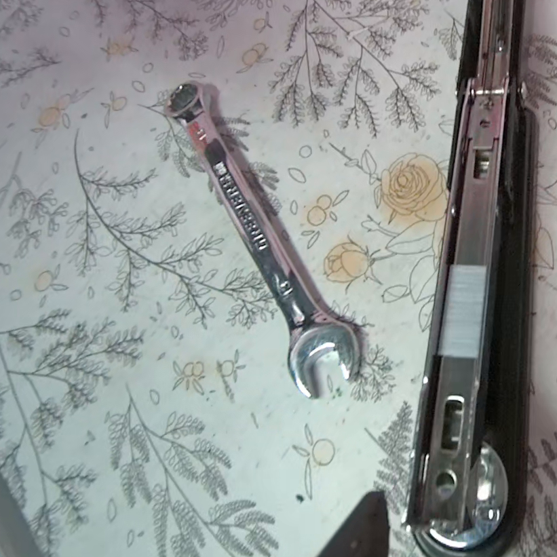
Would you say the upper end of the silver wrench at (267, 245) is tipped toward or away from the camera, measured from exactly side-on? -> Away
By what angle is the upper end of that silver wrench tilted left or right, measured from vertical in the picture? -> Left by 30 deg
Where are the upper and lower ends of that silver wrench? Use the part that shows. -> (176, 86) and (344, 382)
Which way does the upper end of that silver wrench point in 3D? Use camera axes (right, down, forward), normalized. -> (-0.40, -0.73, 0.56)
